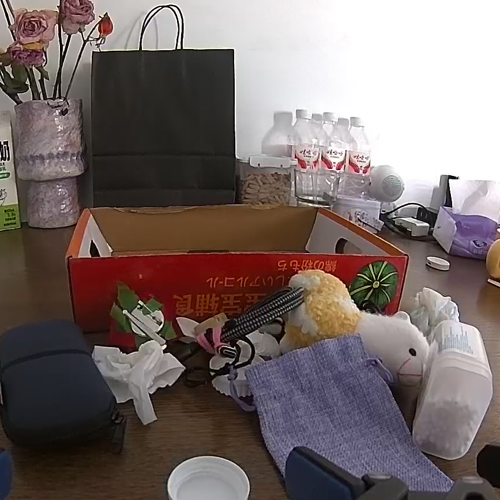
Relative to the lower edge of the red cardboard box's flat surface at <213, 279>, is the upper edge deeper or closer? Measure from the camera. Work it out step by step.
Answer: Normal (right, down, forward): (0.27, 0.32, -0.91)
Result: closer
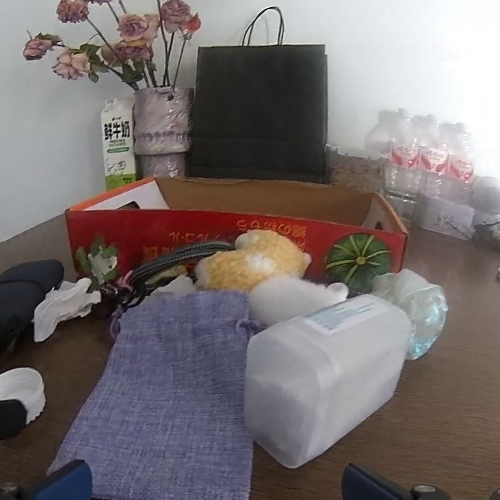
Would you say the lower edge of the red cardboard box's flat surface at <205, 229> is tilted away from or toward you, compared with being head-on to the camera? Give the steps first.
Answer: Normal (right, down, forward): (-0.19, 0.31, -0.93)
Result: away
